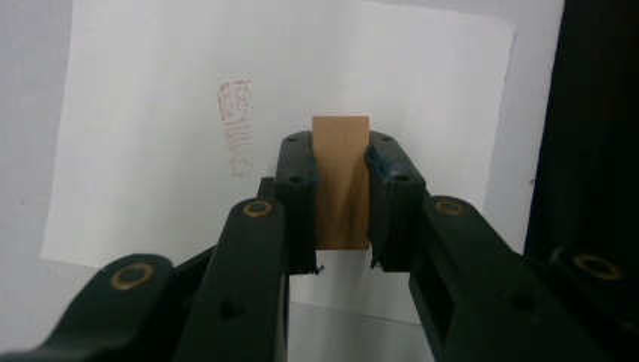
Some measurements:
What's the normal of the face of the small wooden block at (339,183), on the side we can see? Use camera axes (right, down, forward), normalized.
(-0.03, 0.15, -0.99)

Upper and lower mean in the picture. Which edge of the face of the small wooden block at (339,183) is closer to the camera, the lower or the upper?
Upper

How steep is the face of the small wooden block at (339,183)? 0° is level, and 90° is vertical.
9°

